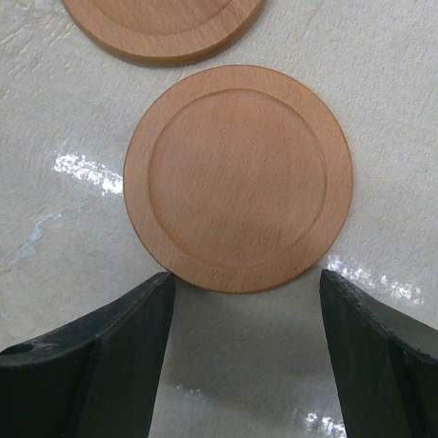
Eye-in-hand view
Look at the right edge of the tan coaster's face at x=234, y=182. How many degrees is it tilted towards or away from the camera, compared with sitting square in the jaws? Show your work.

Normal (right, down, forward): x=-0.08, y=-0.06, z=-0.99
Line between the fingertips: x=1.00, y=0.00, z=-0.08
Result: 0°

